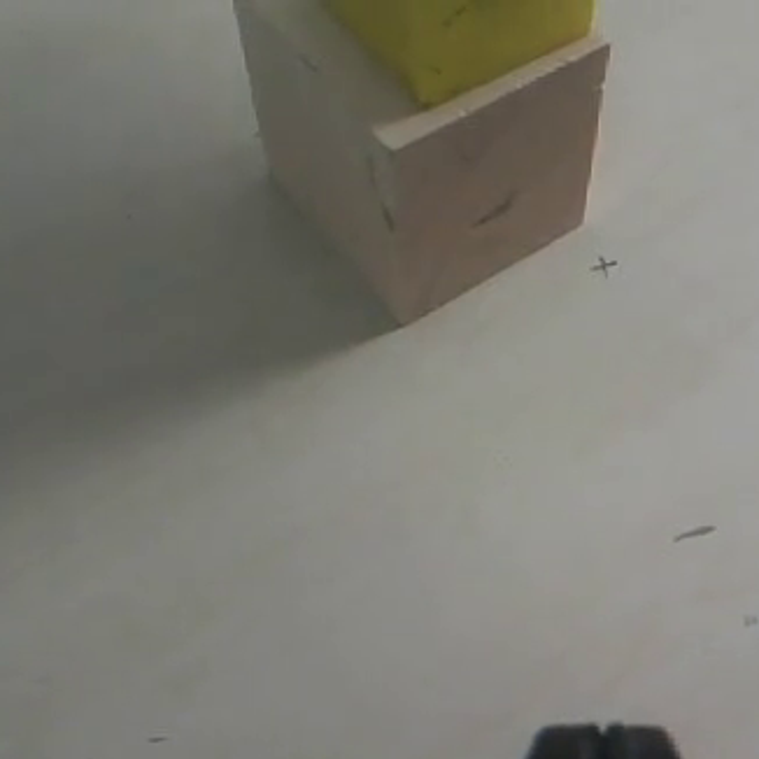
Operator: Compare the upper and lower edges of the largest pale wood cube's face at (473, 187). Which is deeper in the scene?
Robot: The lower edge
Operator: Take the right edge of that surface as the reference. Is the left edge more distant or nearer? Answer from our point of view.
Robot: Nearer
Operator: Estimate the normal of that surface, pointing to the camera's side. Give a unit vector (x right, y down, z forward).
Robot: (0.50, 0.71, -0.49)
